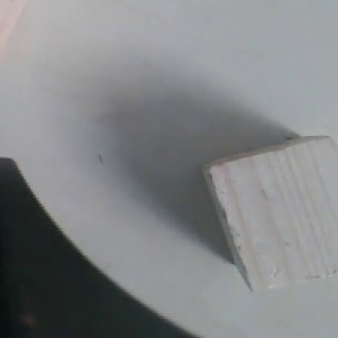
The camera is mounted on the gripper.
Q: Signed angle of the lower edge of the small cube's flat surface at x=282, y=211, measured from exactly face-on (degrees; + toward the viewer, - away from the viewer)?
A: -5
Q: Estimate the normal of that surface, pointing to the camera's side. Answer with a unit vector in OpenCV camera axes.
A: (-0.01, 0.03, -1.00)
